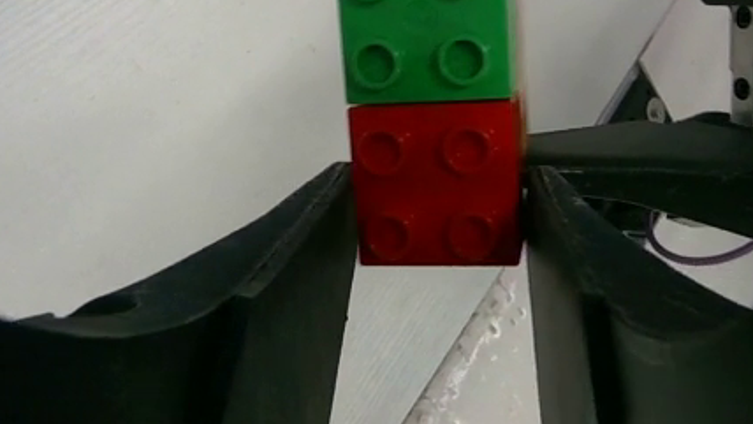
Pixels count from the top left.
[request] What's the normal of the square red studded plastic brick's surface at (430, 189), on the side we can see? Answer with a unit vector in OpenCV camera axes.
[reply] (-0.16, 0.35, -0.92)
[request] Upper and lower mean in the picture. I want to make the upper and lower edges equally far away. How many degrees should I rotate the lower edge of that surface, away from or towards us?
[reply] turn it towards us by 19°
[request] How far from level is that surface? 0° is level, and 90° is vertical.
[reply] 47°
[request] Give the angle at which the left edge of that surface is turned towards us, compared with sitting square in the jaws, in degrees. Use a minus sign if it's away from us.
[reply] -2
